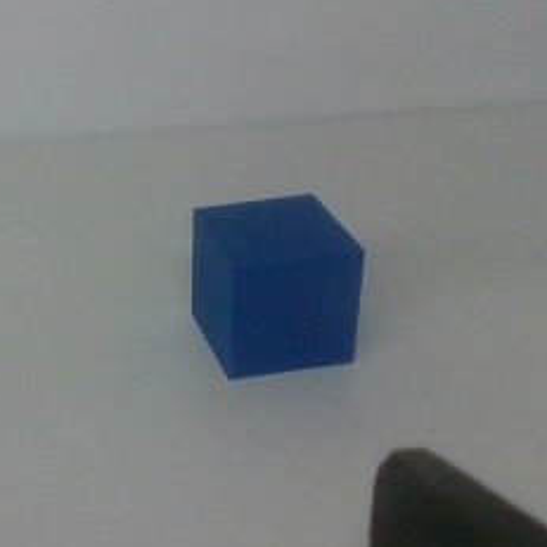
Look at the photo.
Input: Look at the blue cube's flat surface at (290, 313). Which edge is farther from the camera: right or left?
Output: the right edge
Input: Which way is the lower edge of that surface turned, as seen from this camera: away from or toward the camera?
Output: away from the camera
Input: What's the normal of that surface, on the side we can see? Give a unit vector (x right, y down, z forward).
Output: x=0.32, y=0.53, z=-0.78
